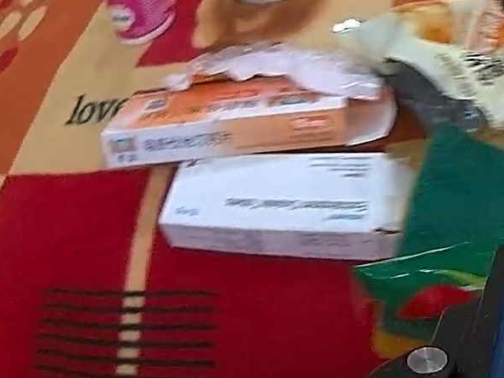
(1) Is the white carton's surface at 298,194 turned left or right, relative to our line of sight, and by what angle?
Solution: 16° left
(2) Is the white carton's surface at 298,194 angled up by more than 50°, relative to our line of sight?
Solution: no
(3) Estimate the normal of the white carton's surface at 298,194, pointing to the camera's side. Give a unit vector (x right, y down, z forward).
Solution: (-0.29, -0.58, -0.76)
